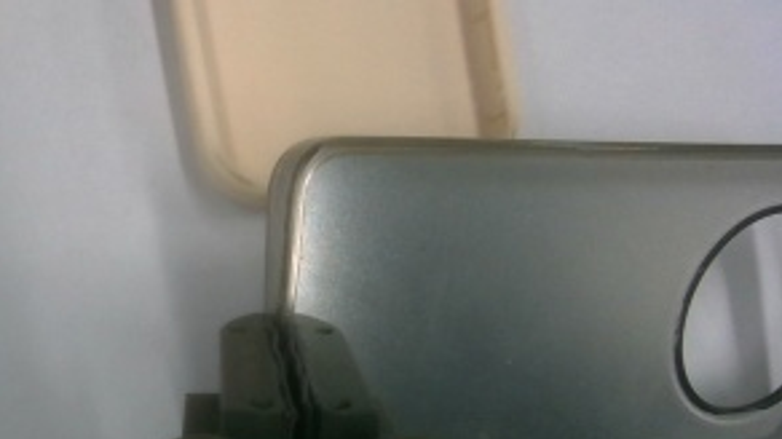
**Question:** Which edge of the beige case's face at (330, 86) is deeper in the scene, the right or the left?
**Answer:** the right edge

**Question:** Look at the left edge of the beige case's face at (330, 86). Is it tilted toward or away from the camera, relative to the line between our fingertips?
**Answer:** toward the camera

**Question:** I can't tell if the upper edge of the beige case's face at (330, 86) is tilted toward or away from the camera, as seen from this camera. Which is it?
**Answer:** away from the camera

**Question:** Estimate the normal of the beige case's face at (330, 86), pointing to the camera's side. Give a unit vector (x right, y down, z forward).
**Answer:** x=0.43, y=-0.15, z=-0.89

